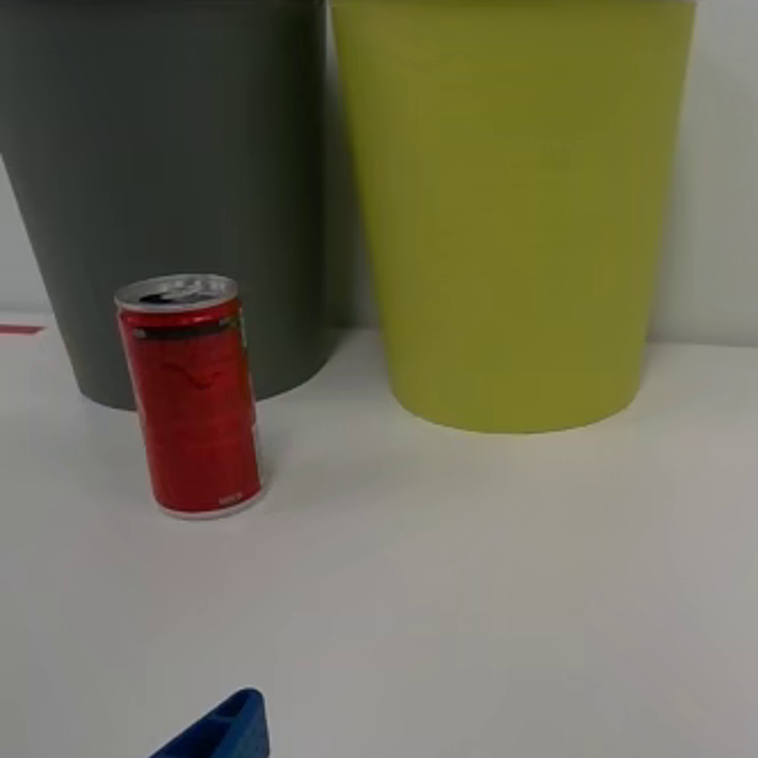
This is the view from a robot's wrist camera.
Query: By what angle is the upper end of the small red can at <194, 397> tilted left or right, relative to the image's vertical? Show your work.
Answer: Ends: upper <175, 275>; lower <213, 516>
Result: left by 9 deg
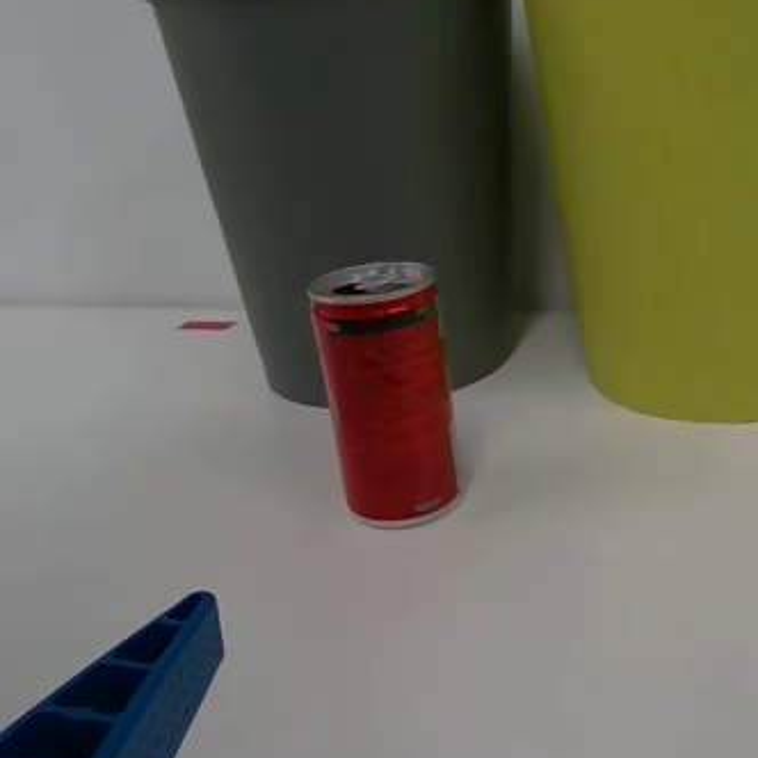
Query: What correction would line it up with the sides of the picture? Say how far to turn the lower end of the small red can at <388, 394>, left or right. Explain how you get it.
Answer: Ends: lower <412, 524>; upper <365, 265>
Result: turn it left by 10 deg
